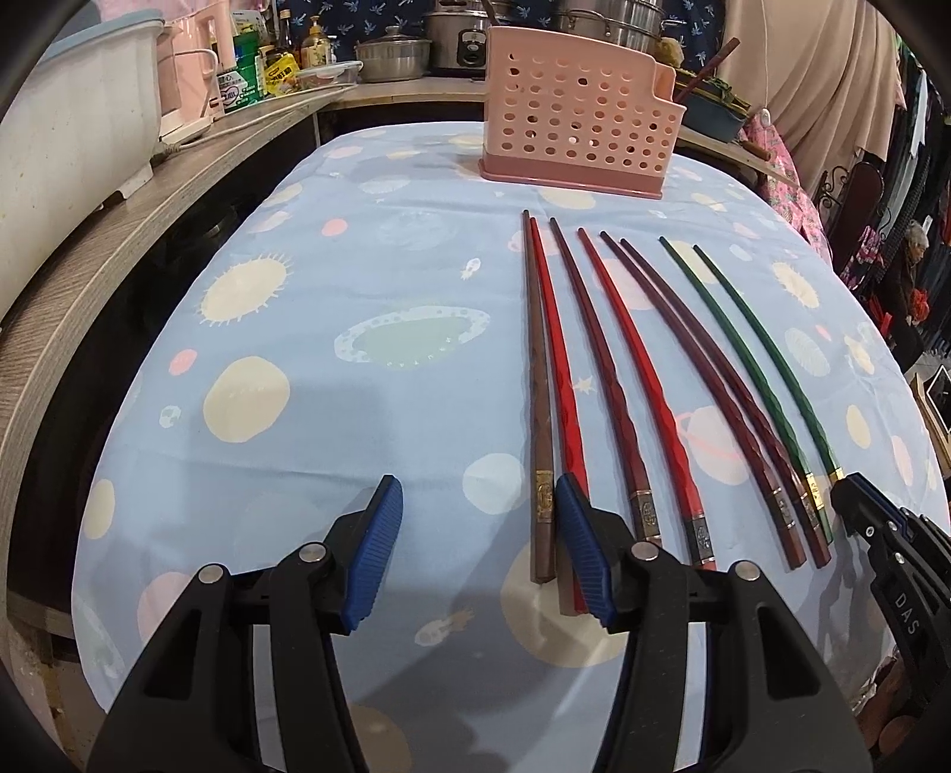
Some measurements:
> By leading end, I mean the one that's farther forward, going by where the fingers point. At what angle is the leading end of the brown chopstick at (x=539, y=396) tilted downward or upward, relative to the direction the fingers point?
upward by 38 degrees
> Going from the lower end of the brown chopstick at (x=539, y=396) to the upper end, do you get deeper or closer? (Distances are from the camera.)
deeper
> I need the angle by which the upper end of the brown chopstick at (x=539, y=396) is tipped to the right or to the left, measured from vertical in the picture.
to the left by 2 degrees
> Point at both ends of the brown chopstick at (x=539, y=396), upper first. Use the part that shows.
(x=525, y=210) and (x=541, y=583)
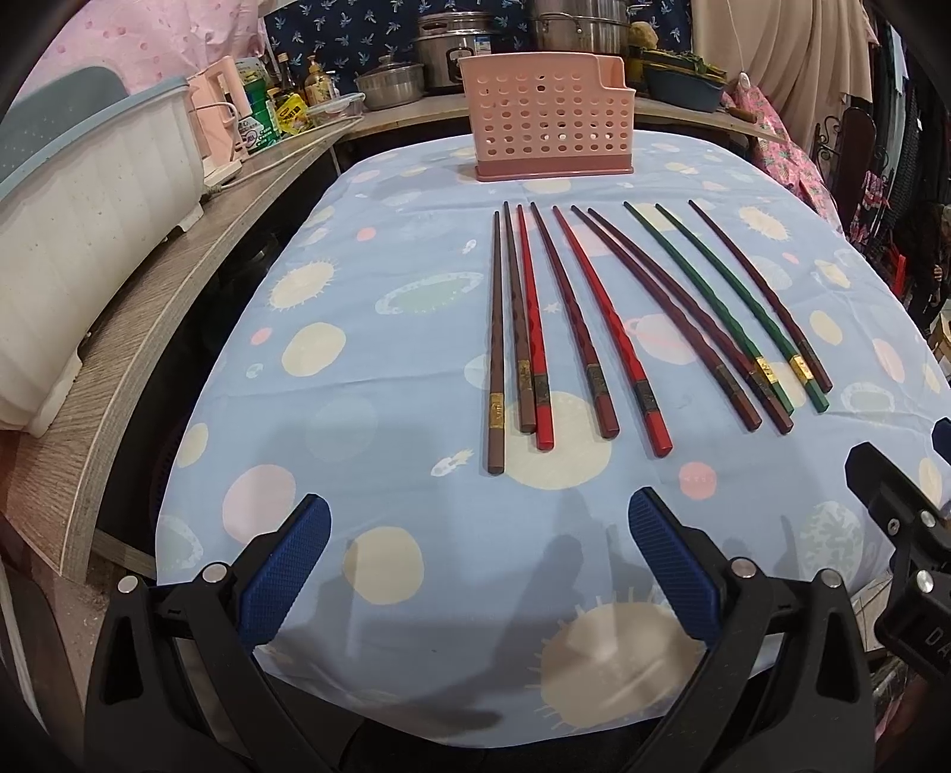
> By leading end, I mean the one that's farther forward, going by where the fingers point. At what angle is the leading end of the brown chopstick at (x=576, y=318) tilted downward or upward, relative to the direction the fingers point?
upward by 36 degrees
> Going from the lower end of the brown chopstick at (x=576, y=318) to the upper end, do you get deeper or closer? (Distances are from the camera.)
deeper
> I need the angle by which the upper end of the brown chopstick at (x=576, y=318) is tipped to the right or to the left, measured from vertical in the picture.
to the left by 19 degrees
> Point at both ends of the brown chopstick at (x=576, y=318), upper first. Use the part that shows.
(x=531, y=202) and (x=612, y=437)
